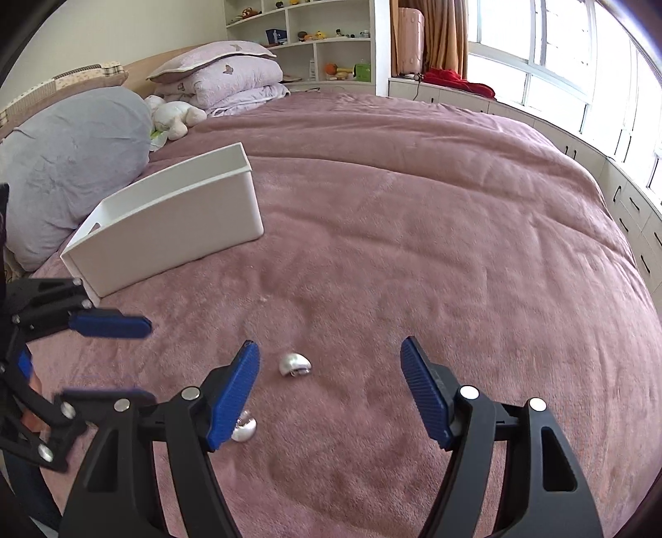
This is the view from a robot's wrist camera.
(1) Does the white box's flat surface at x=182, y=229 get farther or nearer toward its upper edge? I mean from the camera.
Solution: nearer
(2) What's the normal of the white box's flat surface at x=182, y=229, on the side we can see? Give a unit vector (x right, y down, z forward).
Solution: [0.39, 0.69, -0.61]
